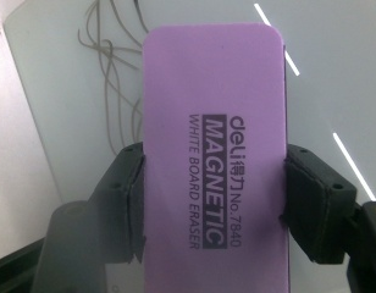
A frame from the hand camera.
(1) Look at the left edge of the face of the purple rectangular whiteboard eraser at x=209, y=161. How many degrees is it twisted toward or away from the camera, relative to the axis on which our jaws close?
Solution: Away by 4°.
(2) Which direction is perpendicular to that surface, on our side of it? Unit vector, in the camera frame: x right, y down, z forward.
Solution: [-0.06, -0.05, -1.00]
